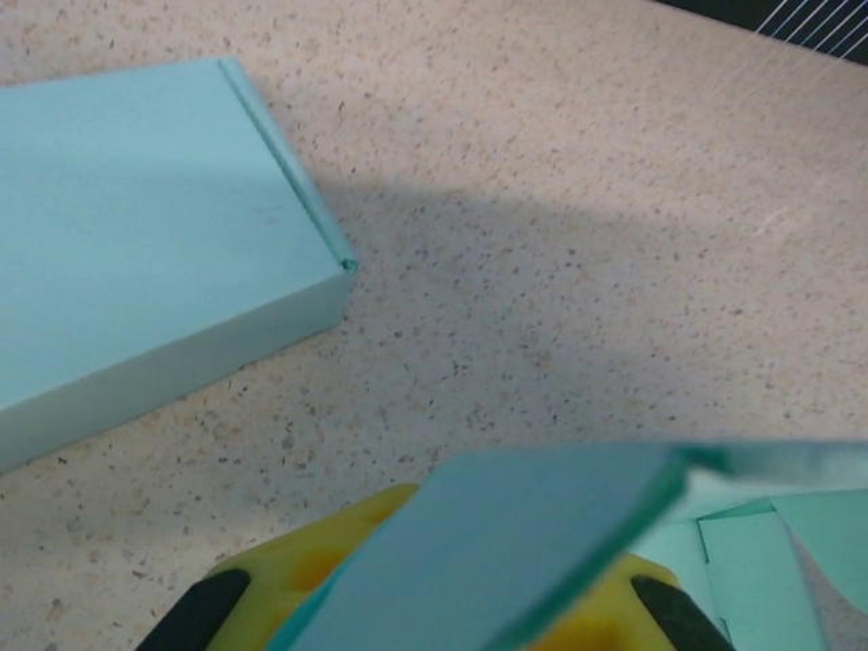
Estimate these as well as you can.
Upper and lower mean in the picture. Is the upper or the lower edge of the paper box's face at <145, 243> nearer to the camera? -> The lower edge.
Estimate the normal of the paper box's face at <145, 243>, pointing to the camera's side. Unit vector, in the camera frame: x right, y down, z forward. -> [0.32, -0.41, -0.86]
